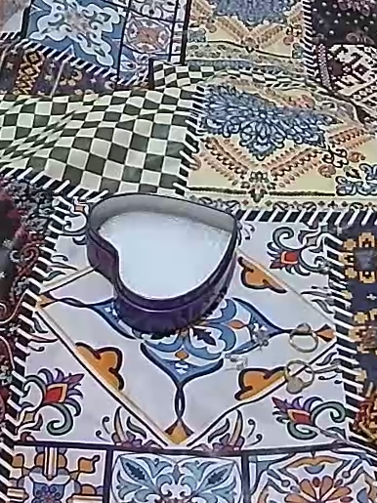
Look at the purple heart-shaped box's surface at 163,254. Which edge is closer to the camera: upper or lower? The lower edge
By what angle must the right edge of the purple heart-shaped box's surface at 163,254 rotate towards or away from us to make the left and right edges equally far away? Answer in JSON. {"turn": "towards", "degrees": 5}
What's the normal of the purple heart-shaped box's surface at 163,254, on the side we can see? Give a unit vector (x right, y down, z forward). x=0.08, y=-0.68, z=-0.73
